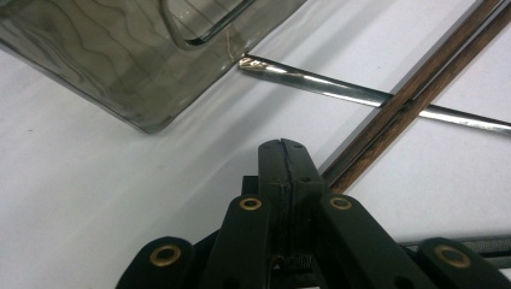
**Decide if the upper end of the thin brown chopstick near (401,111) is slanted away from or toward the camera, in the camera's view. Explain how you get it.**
Ends: upper (507,3); lower (328,186)
Axis, lower to upper (right, down, forward): [0.72, -0.68, 0.12]
Result: away

